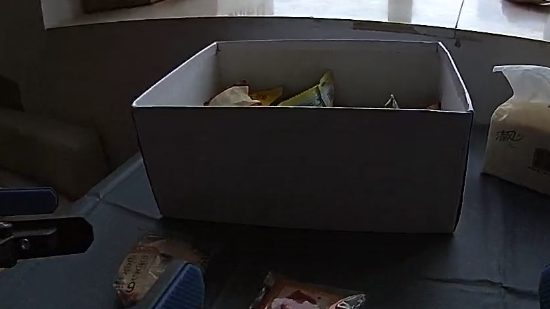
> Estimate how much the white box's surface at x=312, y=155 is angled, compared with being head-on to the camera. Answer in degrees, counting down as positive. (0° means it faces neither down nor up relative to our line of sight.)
31
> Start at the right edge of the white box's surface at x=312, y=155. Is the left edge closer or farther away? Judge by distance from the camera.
farther away
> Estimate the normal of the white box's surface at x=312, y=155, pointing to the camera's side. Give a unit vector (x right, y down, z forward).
(-0.24, 0.50, -0.83)
